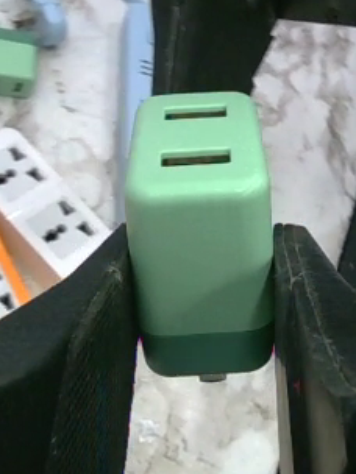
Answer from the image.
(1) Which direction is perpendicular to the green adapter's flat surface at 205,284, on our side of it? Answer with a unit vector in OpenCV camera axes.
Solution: (-0.04, 0.52, -0.86)
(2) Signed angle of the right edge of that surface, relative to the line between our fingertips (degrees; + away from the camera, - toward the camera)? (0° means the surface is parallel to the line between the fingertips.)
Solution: 2
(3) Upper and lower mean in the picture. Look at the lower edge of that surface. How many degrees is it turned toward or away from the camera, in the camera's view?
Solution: 35 degrees away
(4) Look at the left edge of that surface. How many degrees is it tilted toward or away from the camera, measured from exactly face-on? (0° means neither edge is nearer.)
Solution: 0 degrees
